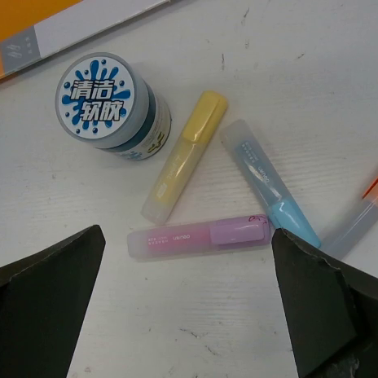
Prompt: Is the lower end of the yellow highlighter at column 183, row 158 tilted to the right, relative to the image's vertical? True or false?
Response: false

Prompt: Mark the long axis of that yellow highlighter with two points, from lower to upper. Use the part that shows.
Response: column 150, row 221 and column 218, row 93

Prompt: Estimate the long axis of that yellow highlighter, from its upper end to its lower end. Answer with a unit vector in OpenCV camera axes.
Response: (-0.47, 0.87, 0.11)

